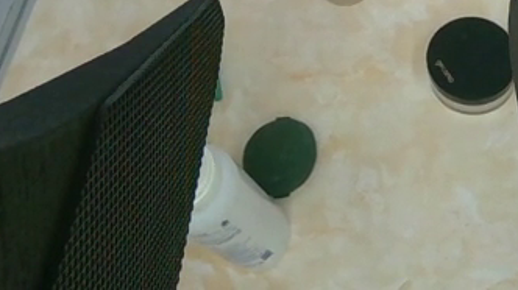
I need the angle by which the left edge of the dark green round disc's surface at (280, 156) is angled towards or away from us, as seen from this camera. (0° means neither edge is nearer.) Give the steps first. Normal (right, down, forward): x=-0.28, y=-0.29, z=-0.91
Result: away by 15 degrees
